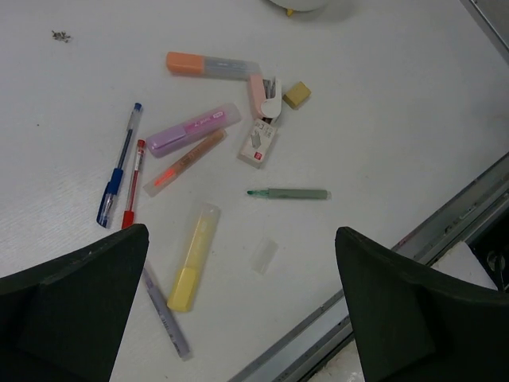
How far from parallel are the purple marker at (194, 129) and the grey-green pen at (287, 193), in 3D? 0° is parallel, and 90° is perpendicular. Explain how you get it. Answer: Ends: right (238, 109); left (149, 150)
Axis, left to right (right, down, forward): (0.81, -0.47, 0.35)
Other ends: right (328, 194); left (247, 192)
Other axis, left to right: (0.98, 0.02, 0.21)
Result: 31 degrees.
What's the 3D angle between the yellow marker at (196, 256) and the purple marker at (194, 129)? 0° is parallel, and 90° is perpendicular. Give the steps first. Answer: Ends: lower (177, 311); upper (213, 205)
Axis, upper to lower (right, down, forward): (-0.26, 0.89, -0.38)
Other ends: right (238, 109); left (149, 150)
Other axis, left to right: (0.81, -0.47, 0.35)
Result: 41 degrees.
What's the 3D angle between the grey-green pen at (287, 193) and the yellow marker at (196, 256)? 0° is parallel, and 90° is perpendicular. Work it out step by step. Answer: Ends: right (328, 194); left (247, 192)
Axis, left to right (right, down, forward): (0.98, 0.02, 0.21)
Other ends: upper (213, 205); lower (177, 311)
Other axis, lower to upper: (0.26, -0.89, 0.38)
Result: 72 degrees.
